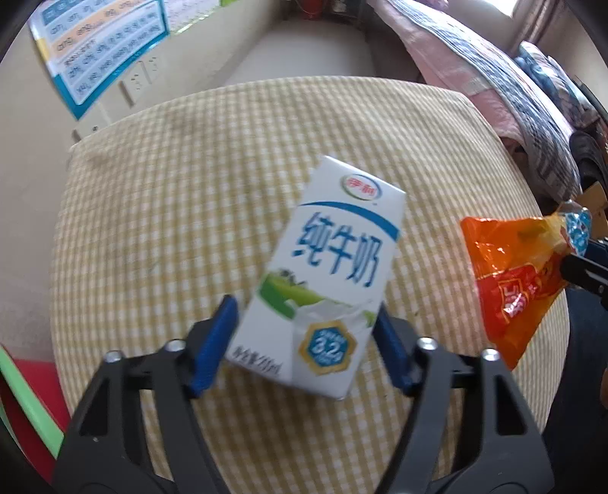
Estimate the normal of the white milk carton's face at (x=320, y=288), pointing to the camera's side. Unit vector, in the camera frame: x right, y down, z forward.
(0.12, -0.33, -0.93)
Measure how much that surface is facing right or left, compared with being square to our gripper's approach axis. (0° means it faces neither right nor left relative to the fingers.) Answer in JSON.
{"direction": "right", "degrees": 7}
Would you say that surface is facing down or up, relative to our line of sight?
up
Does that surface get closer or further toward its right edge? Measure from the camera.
further
